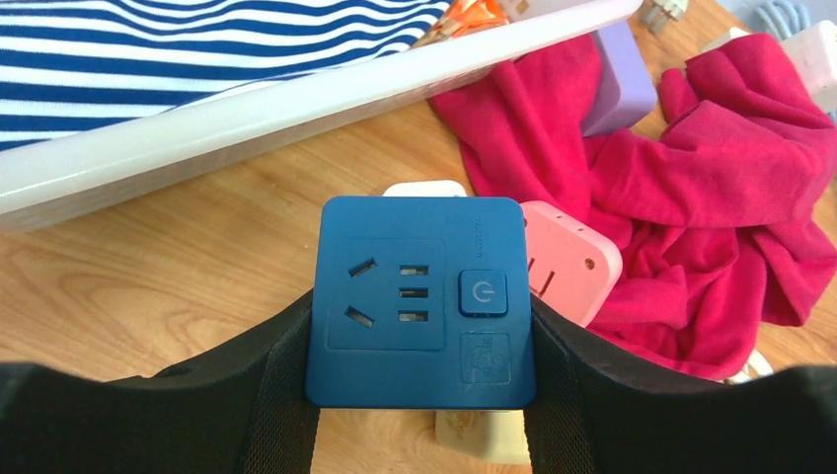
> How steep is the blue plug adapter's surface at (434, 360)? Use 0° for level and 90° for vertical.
23 degrees.
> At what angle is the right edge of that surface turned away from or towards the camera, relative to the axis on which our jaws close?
0 degrees.
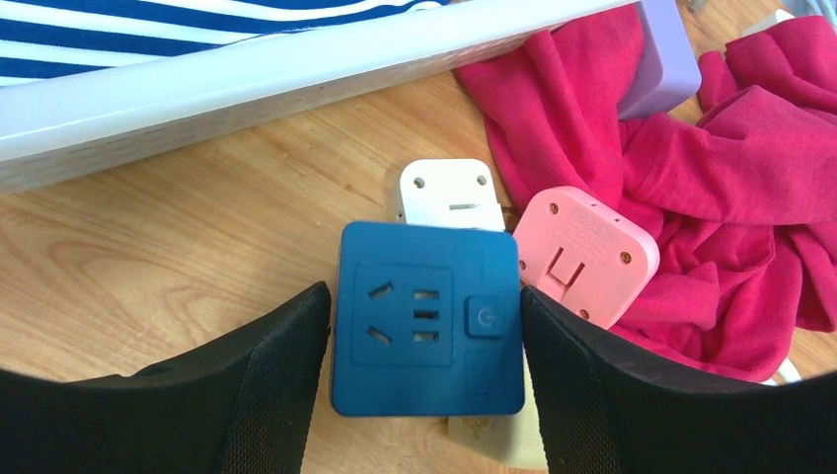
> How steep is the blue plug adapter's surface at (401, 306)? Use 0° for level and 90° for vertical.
9 degrees.
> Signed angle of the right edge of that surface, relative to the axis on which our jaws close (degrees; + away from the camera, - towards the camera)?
14
